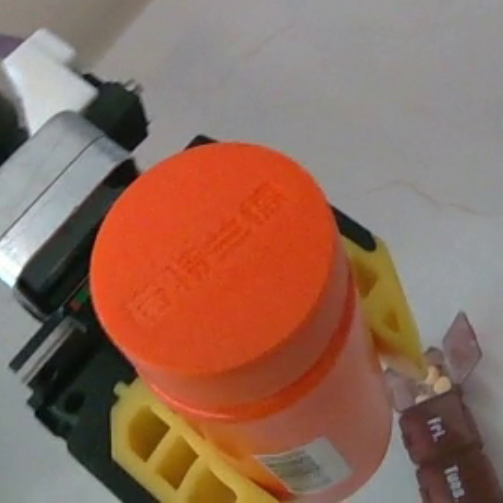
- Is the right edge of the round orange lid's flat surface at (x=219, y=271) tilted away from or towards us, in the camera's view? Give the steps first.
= Normal (right, down, forward): (-0.15, -0.43, -0.89)
Result: towards us
